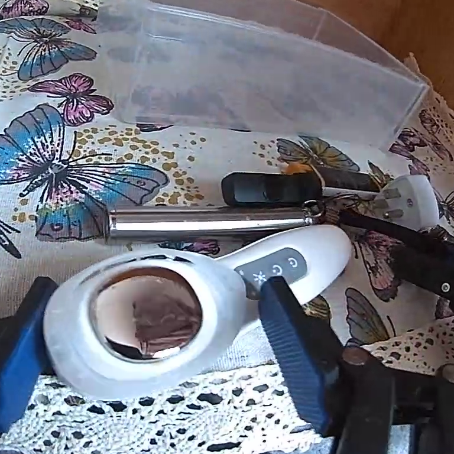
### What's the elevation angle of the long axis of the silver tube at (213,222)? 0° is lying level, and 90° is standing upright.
1 degree

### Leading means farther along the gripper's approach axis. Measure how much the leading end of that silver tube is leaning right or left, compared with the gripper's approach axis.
right by 73 degrees

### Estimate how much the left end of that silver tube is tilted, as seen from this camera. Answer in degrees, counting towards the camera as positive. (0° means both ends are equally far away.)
29

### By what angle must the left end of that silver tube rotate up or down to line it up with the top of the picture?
turn it up by 2 degrees

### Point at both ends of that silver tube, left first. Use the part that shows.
(106,225) and (320,217)

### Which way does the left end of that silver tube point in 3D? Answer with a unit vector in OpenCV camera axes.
(-0.88, 0.04, -0.48)

